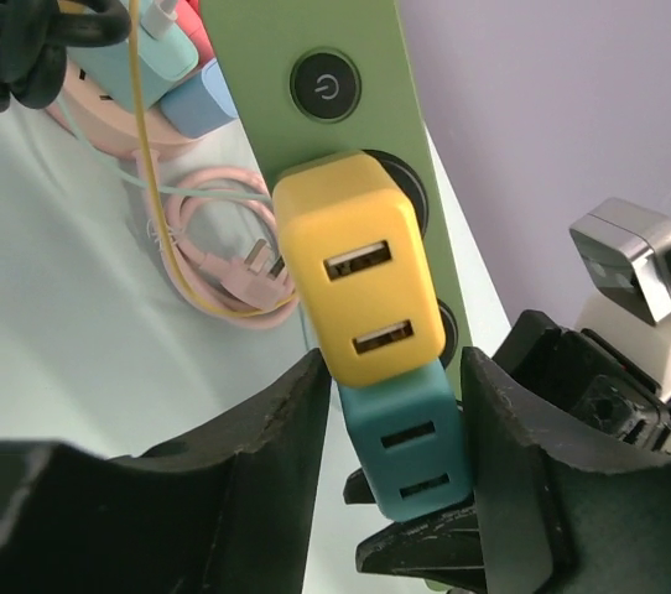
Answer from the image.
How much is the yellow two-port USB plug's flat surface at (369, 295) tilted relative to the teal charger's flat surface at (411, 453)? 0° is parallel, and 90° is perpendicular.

2 degrees

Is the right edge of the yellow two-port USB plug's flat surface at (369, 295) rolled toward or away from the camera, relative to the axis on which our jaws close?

Away

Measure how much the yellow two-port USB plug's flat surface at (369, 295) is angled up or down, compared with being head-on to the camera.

22 degrees down

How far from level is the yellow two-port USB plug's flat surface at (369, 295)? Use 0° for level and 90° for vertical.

46 degrees

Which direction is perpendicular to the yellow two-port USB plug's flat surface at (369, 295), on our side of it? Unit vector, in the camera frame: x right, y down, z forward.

[0.09, 0.38, -0.92]

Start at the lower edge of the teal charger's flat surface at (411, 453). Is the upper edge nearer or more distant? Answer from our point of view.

Nearer

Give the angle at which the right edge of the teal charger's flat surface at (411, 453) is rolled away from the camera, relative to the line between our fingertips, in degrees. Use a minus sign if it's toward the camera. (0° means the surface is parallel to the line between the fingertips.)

10

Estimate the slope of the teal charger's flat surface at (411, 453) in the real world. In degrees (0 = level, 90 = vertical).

48 degrees

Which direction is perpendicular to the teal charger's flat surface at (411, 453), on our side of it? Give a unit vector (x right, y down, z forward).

[0.06, 0.39, -0.92]

